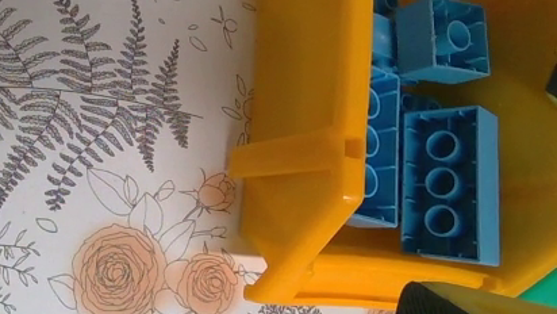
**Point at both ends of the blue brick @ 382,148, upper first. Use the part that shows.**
386,68 and 379,229

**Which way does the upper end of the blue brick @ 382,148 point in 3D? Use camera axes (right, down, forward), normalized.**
[0.10, -0.97, 0.23]

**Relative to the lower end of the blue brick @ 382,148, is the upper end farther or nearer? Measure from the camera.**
Farther.

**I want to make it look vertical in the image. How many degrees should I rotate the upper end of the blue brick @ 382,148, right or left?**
Turn it left by 2°.

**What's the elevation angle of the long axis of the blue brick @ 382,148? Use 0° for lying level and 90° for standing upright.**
2°.

